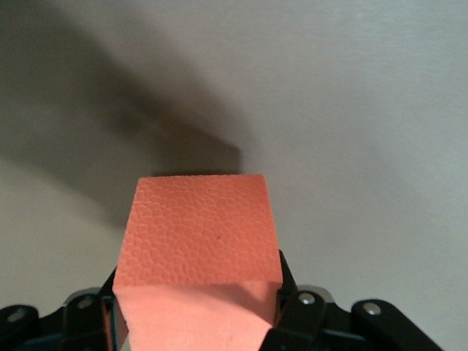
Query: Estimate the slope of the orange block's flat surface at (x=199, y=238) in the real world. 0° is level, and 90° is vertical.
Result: 85°.
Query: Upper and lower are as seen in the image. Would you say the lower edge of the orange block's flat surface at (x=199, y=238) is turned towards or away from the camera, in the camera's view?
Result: Towards.
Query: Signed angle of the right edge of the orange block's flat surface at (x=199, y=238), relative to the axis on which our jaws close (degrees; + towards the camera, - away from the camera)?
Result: -2
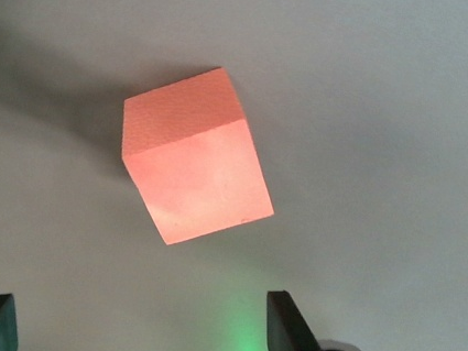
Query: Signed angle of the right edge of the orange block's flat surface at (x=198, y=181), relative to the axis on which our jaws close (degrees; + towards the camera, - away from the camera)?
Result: -3
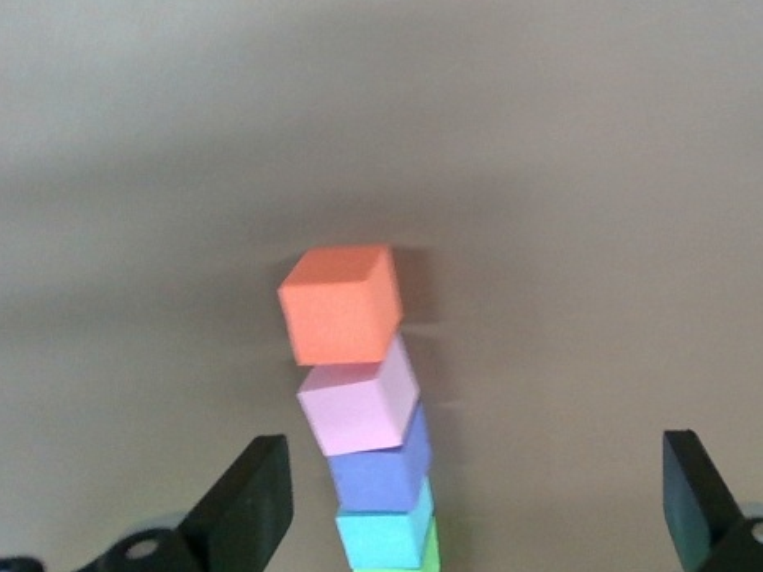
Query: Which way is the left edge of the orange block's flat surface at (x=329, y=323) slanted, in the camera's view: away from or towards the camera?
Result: Away.
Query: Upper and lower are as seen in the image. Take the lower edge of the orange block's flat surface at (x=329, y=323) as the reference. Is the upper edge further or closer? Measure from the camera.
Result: Closer.
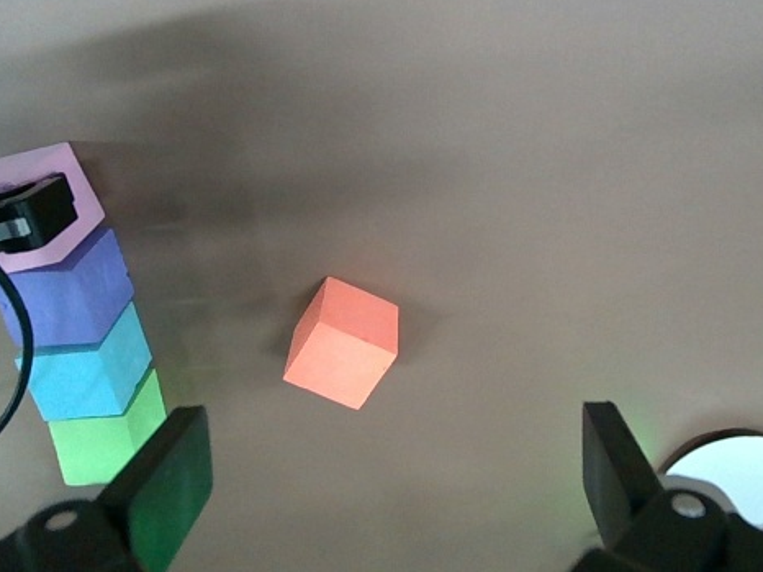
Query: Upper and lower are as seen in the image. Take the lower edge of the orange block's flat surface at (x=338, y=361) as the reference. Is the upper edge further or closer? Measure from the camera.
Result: Closer.
